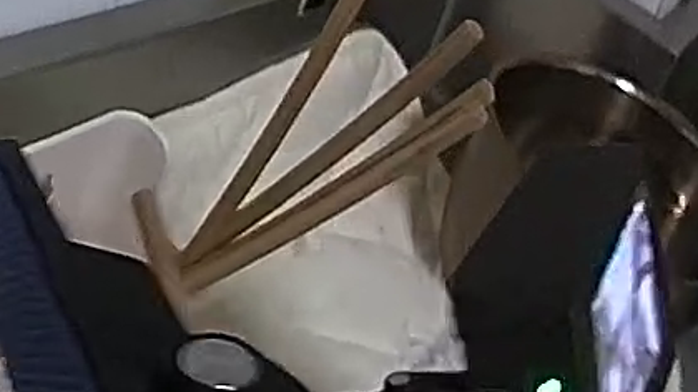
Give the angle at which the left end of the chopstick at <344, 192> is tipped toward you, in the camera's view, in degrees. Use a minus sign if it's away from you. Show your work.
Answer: Ends: left <186, 280>; right <496, 95>
Axis, right to left (right, down, forward): [-0.81, 0.43, 0.40]
Result: -24
